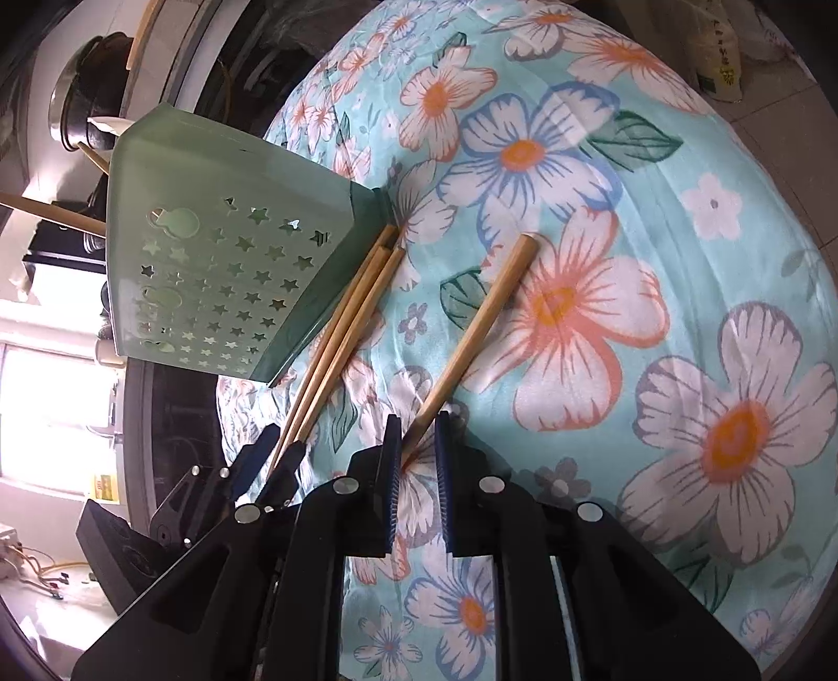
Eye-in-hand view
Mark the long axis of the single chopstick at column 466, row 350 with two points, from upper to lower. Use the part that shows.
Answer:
column 532, row 236 and column 396, row 461
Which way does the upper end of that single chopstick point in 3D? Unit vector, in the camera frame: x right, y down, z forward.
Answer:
[0.46, -0.83, -0.31]
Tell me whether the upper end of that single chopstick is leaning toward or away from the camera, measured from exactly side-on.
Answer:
Toward the camera
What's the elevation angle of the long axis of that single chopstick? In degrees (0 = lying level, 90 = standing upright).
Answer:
1°
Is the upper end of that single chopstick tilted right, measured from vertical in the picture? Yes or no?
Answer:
Yes
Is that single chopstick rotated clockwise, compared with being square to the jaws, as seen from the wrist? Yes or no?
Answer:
Yes
